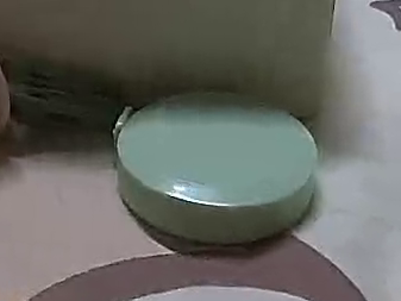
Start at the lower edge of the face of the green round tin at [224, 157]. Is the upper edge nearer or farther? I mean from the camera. farther
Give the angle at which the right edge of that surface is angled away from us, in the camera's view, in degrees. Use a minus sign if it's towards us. 6
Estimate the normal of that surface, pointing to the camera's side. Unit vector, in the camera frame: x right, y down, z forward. x=0.04, y=-0.80, z=-0.60
